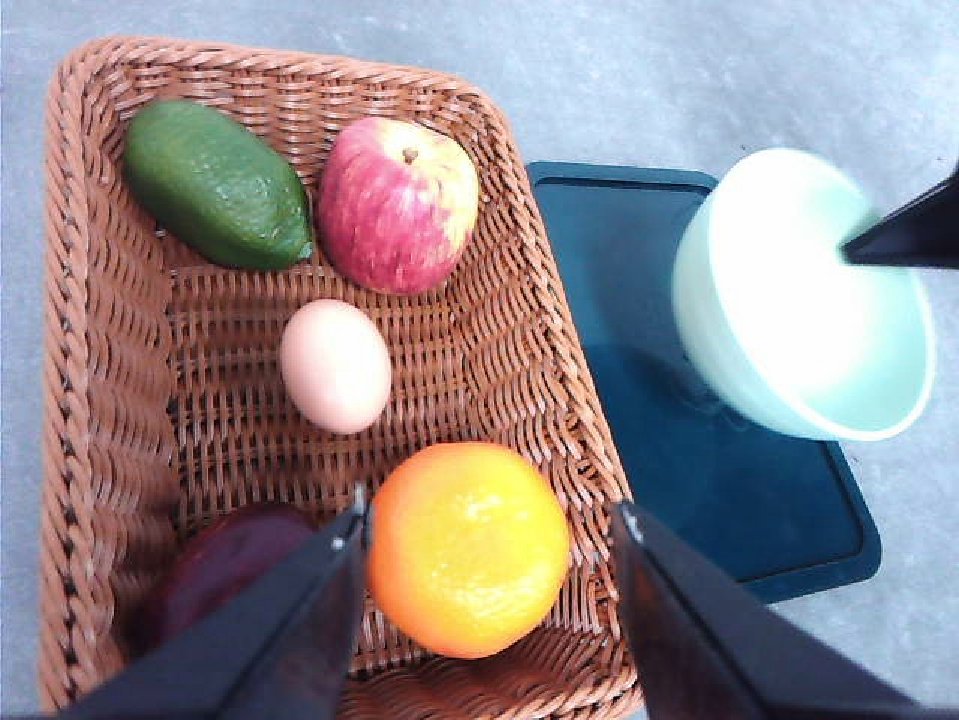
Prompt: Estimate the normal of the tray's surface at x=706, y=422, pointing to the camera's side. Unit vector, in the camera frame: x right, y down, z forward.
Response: (0.31, -0.43, -0.85)

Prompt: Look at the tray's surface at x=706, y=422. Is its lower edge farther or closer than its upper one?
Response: Closer

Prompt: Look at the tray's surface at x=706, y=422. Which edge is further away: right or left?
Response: Right

